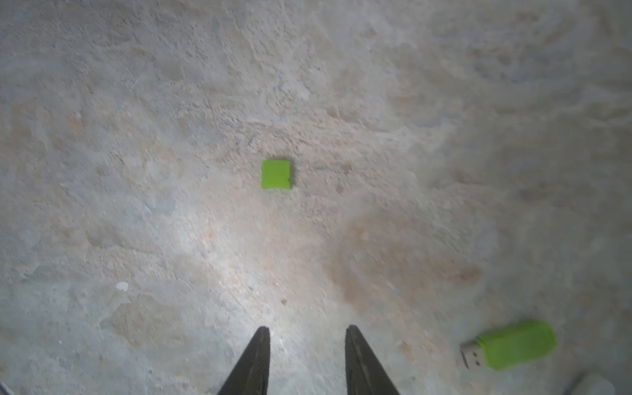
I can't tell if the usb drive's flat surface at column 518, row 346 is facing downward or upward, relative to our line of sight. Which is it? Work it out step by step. Normal (right, down, forward): [-0.02, 0.07, -1.00]
Result: Downward
